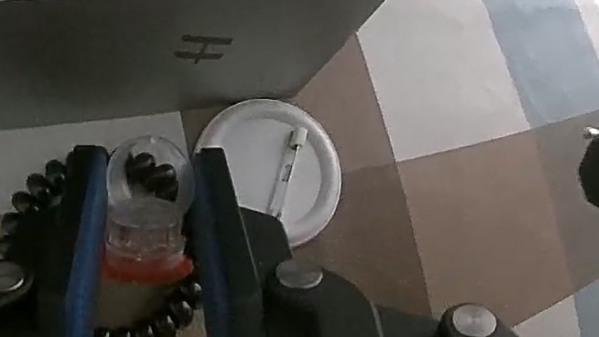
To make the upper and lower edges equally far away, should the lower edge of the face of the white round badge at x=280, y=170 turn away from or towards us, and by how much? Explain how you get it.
Normal (right, down, forward): x=0.40, y=-0.26, z=-0.88
Result: Turn it away from us by 16°
